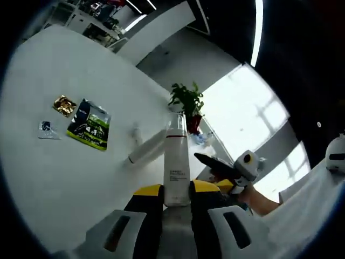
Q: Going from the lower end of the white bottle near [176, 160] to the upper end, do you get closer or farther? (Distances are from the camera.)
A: farther
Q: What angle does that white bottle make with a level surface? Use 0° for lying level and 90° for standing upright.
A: 17 deg
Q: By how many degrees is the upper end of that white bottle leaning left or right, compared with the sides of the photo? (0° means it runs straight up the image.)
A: 0 deg
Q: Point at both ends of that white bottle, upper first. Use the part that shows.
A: [175, 113] and [176, 206]
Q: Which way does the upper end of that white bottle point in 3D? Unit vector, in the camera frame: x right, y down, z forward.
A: [0.02, -0.79, 0.61]
